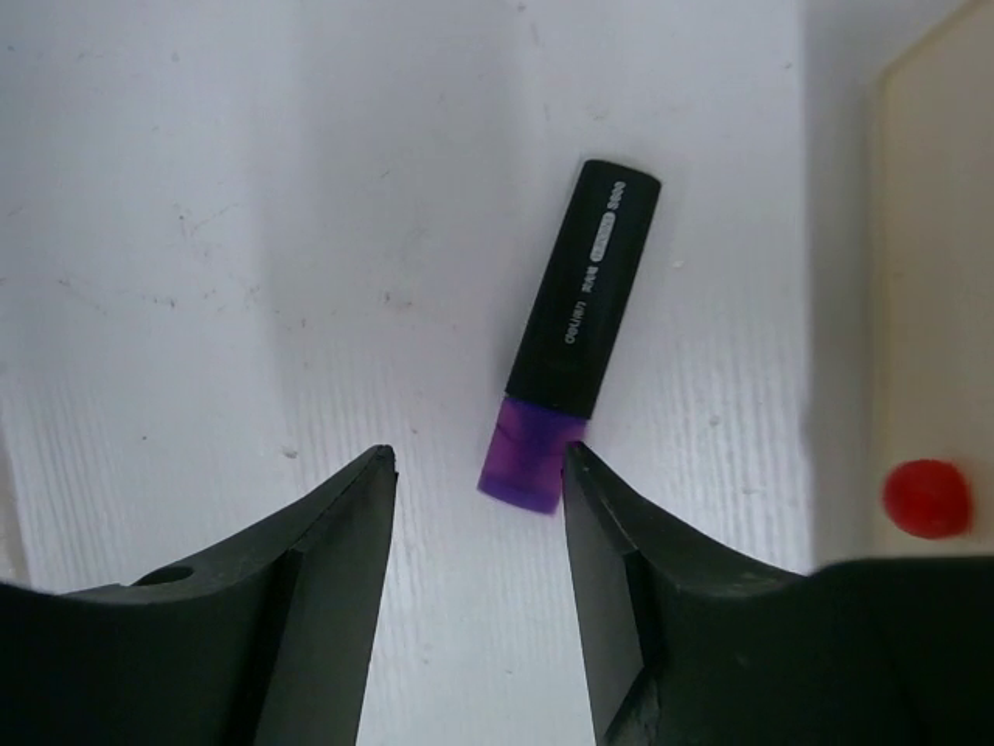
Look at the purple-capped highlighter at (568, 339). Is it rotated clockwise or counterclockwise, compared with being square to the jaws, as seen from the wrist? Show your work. Ends: upper (624, 167); lower (515, 504)
Axis, lower to upper (right, down, forward): x=0.30, y=-0.95, z=-0.06
Fingers: x=0.00, y=-0.76, z=0.65
Result: CW
